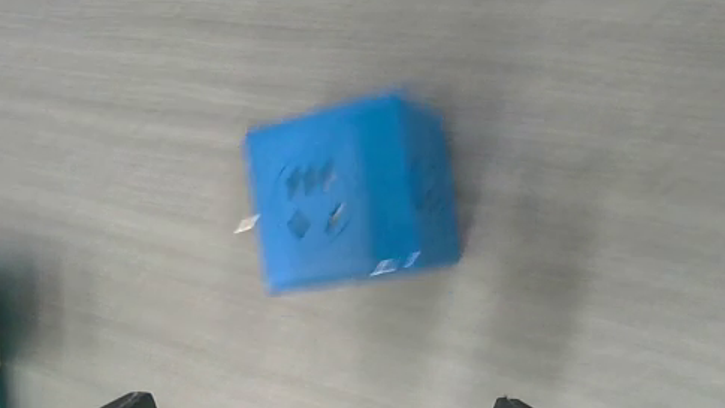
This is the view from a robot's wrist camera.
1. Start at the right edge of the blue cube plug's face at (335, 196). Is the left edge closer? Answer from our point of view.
no
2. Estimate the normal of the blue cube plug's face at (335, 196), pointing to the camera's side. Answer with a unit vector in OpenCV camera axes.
[-0.37, -0.08, -0.93]
